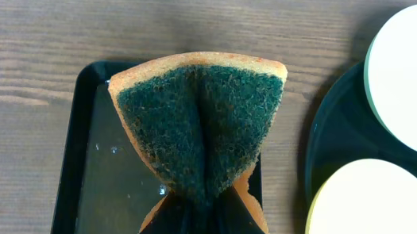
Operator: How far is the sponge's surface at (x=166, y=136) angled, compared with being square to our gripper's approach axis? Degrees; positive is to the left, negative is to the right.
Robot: -6
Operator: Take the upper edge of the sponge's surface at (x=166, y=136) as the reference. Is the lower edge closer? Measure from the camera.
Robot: nope
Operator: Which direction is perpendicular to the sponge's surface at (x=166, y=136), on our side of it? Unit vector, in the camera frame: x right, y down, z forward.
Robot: [0.12, 0.20, -0.97]
